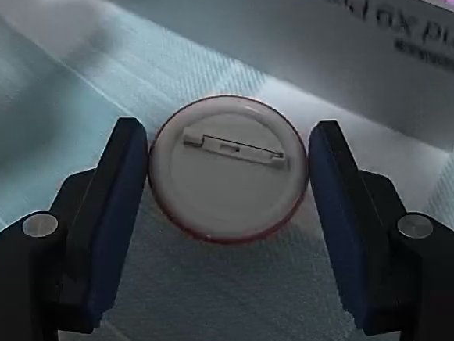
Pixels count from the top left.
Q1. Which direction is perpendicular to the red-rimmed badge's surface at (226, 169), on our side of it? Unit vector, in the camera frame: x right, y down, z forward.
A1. (0.00, -0.33, -0.94)

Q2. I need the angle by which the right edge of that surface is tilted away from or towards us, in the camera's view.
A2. 0 degrees

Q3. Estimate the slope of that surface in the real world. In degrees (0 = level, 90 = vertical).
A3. 5 degrees

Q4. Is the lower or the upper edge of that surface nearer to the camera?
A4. the lower edge

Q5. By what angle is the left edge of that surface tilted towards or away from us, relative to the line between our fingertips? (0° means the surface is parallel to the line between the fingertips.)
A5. 0 degrees

